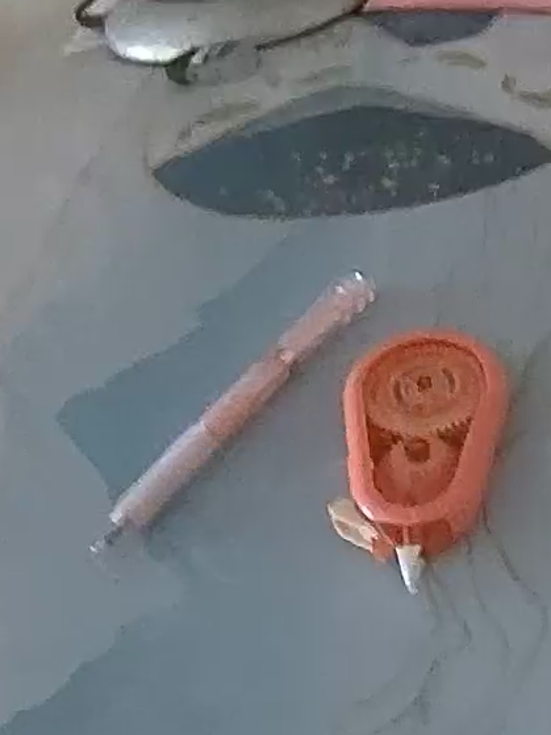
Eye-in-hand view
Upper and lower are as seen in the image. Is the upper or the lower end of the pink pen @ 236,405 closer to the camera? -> Lower.
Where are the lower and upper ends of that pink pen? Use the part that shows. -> 111,539 and 369,279
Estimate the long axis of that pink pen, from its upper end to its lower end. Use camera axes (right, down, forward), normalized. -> (-0.64, 0.62, -0.45)
